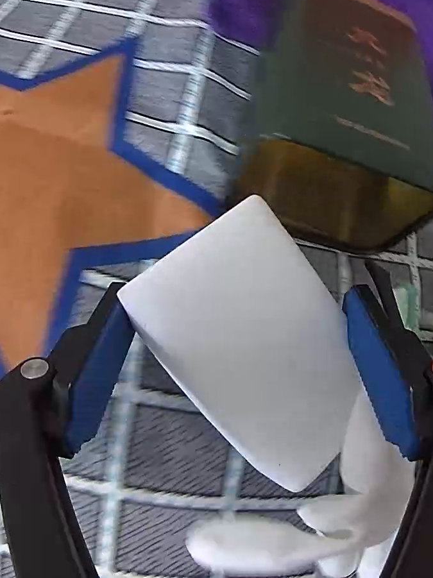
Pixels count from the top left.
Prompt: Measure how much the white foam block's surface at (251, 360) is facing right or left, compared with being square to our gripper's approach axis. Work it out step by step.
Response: Normal (right, down, forward): x=0.08, y=0.00, z=-1.00
Fingers: x=0.04, y=-0.50, z=0.87
Result: Right by 8 degrees

